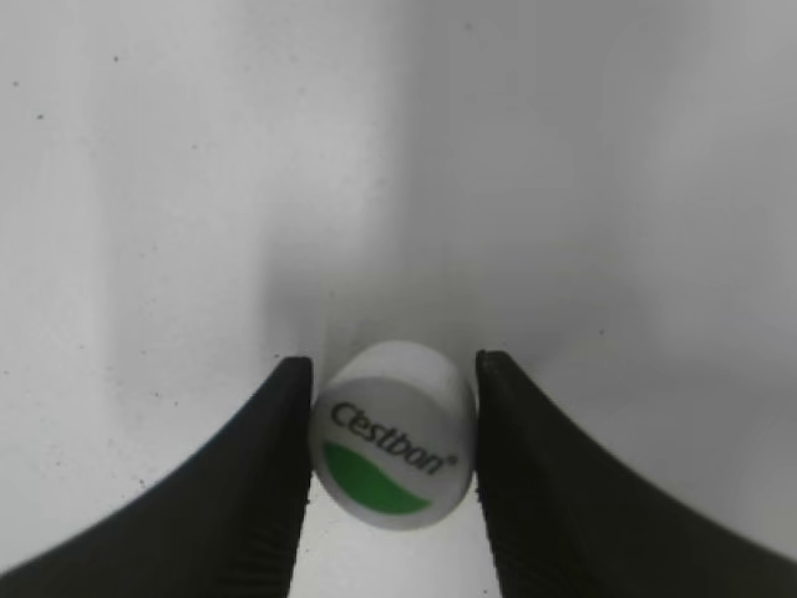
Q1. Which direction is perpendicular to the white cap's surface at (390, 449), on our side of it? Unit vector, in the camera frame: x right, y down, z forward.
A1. [-0.23, 0.21, -0.95]

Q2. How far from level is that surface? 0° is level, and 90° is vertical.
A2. 12°.

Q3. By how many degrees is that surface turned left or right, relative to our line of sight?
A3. 16° left.

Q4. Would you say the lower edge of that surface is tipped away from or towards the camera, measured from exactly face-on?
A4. Away.

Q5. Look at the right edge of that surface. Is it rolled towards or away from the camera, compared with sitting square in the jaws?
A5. Towards.

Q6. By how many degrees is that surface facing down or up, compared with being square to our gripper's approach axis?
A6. 14° up.

